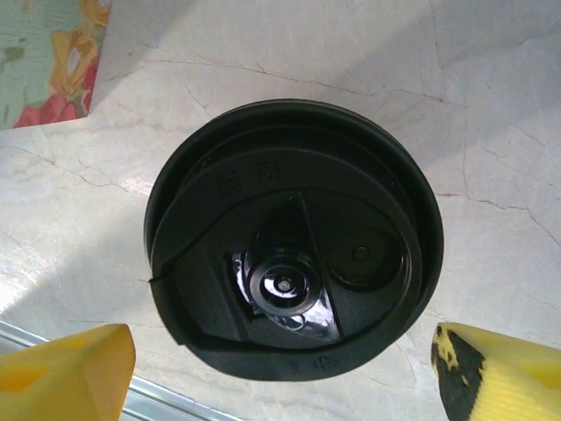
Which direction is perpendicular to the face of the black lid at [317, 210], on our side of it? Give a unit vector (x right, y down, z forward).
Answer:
x=-0.08, y=0.31, z=-0.95
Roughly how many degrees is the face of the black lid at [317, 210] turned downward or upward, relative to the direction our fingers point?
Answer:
upward by 8°
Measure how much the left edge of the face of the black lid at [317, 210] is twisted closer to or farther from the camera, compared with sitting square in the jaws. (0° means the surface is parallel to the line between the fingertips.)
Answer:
farther from the camera by 5°
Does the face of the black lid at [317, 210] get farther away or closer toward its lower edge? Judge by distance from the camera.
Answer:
farther away
